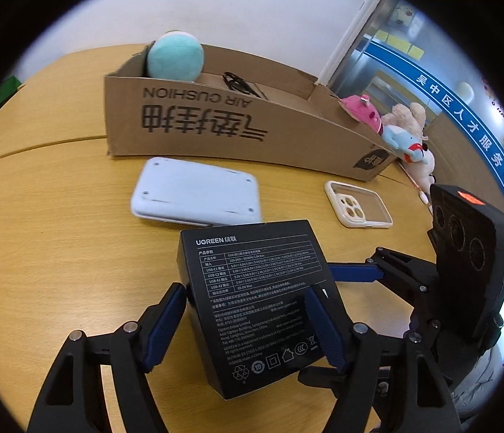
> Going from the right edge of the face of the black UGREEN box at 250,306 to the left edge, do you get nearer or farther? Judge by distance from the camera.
Nearer.
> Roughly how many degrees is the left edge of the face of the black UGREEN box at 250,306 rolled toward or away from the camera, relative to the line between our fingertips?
20° toward.
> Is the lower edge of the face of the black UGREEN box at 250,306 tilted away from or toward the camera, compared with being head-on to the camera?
Toward.
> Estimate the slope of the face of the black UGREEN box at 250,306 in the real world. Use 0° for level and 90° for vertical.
2°.
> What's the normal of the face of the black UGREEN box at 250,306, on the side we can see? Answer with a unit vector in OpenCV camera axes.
[0.37, -0.52, -0.77]
